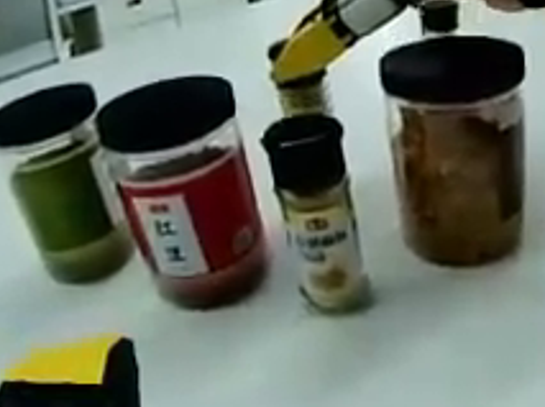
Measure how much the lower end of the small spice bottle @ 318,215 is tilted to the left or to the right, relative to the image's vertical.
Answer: 13 deg right
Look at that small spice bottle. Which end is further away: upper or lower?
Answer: Lower
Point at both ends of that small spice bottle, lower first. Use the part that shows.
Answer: 342,313 and 296,115
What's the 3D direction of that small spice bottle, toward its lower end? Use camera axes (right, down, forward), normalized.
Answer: (0.22, 0.86, 0.45)
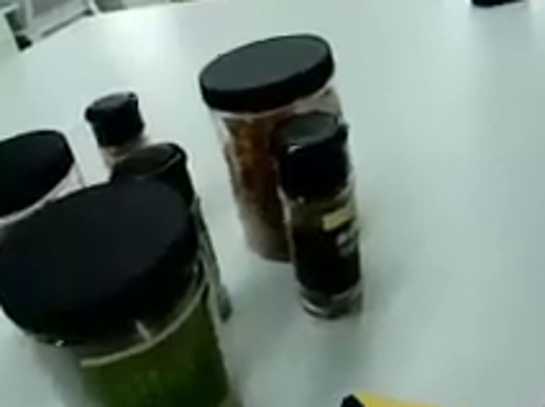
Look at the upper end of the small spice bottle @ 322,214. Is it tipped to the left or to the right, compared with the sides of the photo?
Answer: Left
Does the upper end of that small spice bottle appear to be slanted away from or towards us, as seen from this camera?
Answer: Towards
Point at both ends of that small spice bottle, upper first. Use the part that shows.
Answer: 304,113 and 333,316
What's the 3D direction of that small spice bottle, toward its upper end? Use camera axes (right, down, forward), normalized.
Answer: (-0.19, -0.84, -0.51)
